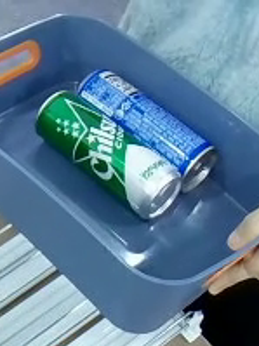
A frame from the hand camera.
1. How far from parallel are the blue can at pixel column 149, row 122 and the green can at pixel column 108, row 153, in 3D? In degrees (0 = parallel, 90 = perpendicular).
2°.
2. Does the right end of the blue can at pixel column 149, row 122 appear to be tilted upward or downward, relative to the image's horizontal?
Down.
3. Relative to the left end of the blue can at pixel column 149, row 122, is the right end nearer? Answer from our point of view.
Yes.
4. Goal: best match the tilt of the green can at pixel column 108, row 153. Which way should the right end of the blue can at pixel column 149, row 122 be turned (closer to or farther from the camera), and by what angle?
Turn it 1° farther from the camera.
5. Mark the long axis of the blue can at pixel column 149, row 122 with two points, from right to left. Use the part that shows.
column 210, row 171 and column 86, row 76
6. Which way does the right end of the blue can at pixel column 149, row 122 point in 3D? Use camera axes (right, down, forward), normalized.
[0.70, 0.60, -0.39]
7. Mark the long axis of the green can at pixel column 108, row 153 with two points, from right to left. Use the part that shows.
column 172, row 204 and column 42, row 105
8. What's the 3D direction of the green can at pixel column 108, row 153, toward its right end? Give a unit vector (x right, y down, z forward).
[0.73, 0.57, -0.37]
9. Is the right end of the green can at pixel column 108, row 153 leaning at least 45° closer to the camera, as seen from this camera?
No.
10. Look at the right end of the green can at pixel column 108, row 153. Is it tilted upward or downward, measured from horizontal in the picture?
Down.
